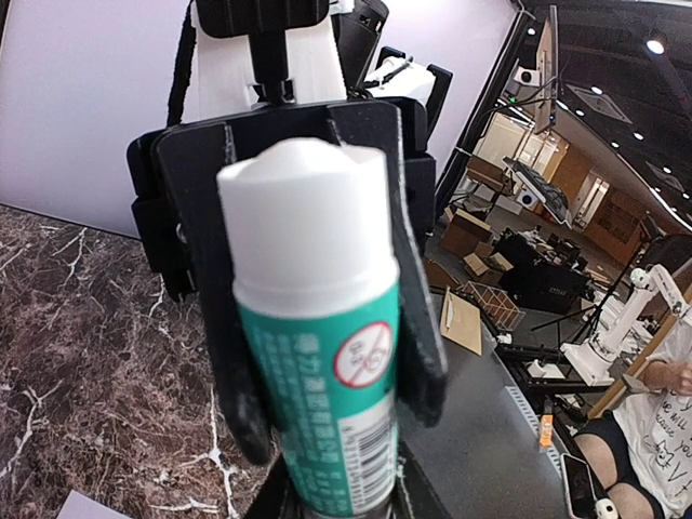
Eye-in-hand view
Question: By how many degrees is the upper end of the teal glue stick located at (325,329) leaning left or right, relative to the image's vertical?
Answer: left by 9°

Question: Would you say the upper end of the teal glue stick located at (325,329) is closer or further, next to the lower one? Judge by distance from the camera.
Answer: closer

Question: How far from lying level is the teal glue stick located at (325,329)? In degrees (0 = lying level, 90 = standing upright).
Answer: 62°

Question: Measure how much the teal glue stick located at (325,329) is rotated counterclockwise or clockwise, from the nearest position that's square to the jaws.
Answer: counterclockwise by 5°

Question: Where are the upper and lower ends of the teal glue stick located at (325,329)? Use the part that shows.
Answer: (298,138) and (356,518)

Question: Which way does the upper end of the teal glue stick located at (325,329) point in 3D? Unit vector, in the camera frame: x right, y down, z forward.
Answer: x=-0.10, y=-0.92, z=-0.38

